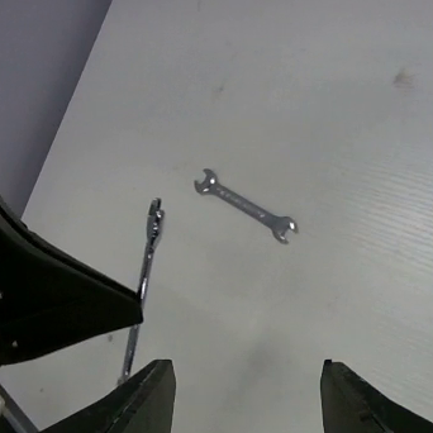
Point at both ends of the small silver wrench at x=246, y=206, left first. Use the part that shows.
x=196, y=177 and x=295, y=235
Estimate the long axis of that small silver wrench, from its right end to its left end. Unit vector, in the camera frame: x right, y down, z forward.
x=-0.58, y=-0.37, z=0.73
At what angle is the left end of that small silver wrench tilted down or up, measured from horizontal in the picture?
up by 31°
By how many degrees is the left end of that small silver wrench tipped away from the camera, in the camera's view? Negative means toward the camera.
45
